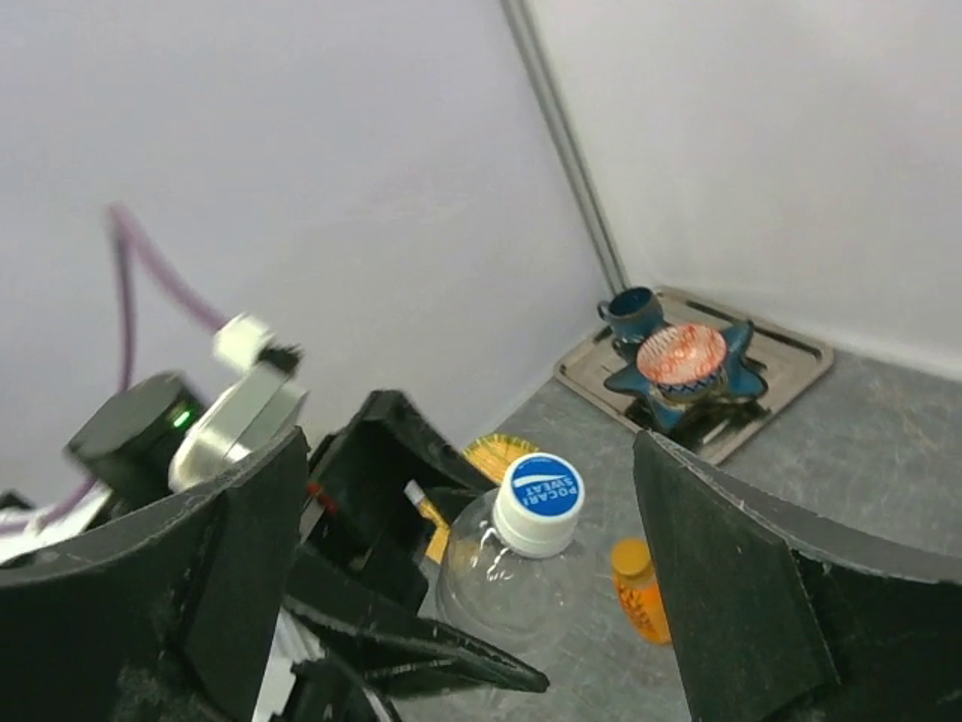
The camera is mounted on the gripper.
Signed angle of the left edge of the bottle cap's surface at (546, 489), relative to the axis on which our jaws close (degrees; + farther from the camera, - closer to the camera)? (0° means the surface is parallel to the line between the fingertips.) -8
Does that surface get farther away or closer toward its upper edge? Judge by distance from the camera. Farther away
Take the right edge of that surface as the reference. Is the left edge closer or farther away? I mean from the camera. Closer
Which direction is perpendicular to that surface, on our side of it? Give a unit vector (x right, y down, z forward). [0.15, -0.65, -0.75]
